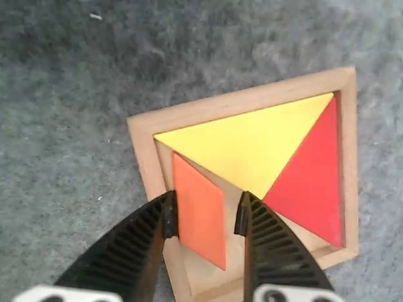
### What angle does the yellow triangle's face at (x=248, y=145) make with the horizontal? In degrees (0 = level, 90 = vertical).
1 degree.

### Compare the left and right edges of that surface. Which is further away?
Right.

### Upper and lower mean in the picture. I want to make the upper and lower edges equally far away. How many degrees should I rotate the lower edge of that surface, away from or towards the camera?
Turn it 14 degrees towards the camera.

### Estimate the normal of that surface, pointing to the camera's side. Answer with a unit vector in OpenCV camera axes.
x=0.30, y=0.23, z=-0.93

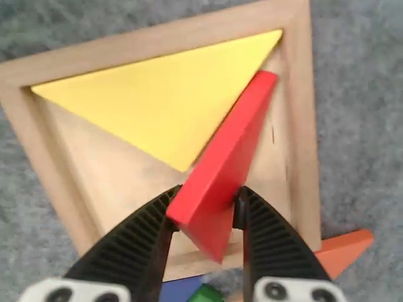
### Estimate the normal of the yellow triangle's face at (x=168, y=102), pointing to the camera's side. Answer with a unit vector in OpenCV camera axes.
x=0.09, y=0.35, z=-0.93

